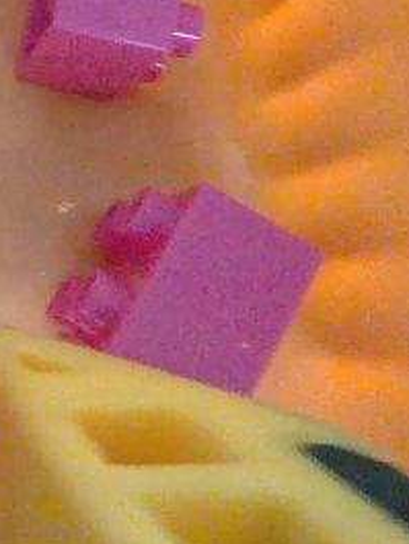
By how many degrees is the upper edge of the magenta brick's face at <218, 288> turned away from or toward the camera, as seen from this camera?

5 deg away from the camera

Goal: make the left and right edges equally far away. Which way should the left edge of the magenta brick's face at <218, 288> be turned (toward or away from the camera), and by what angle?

Turn it 20 deg away from the camera

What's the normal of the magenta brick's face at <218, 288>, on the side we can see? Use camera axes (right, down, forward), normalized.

(0.32, -0.10, -0.94)

